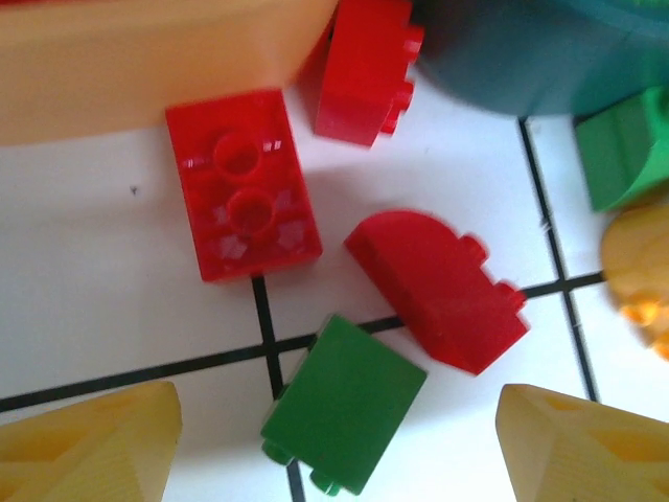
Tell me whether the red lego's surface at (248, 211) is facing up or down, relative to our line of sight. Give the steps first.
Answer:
Normal (right, down, forward): (0.09, -0.11, -0.99)
Result: Up.
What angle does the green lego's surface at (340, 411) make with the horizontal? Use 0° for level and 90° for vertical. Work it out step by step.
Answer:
Normal (right, down, forward): (0.09, -0.14, -0.99)
Up: (0.10, -0.13, -0.99)
Result: 1 degree.
